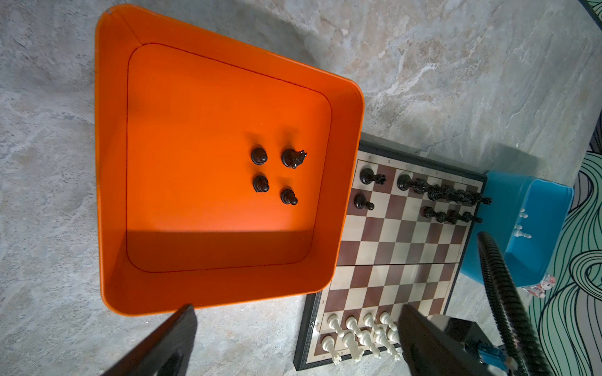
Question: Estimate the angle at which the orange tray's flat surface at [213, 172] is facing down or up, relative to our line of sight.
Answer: 7 degrees down

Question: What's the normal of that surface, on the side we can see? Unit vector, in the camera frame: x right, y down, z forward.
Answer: [0.40, 0.19, -0.90]

